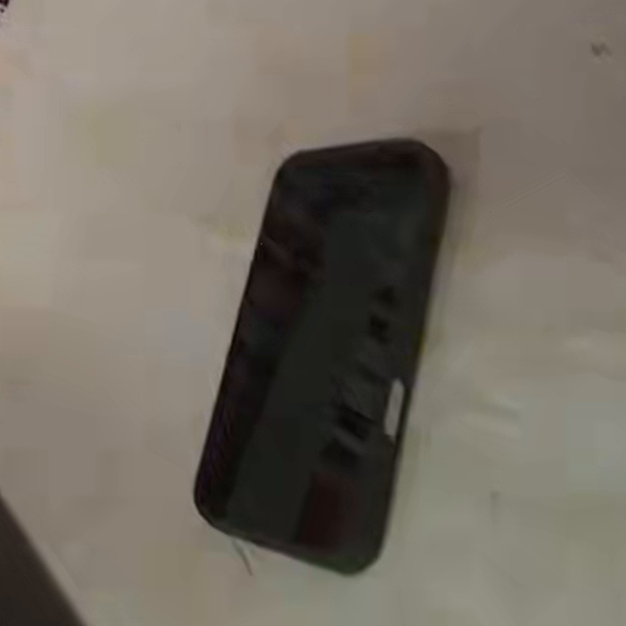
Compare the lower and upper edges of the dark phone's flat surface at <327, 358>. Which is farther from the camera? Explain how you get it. Normal (right, down, forward): x=-0.60, y=-0.42, z=-0.68
Result: The upper edge.
